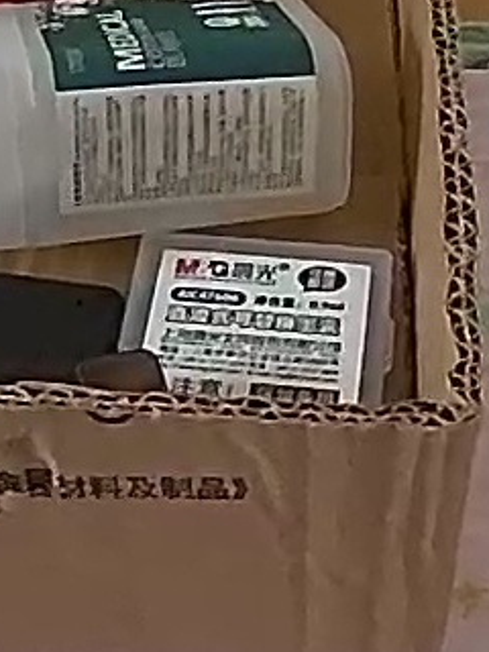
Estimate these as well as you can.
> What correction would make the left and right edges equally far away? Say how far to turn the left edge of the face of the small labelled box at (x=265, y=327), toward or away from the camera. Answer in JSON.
{"turn": "toward", "degrees": 1}
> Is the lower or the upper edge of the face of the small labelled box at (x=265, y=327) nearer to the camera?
The lower edge
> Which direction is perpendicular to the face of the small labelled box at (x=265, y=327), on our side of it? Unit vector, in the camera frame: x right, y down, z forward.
x=-0.02, y=-0.62, z=-0.78
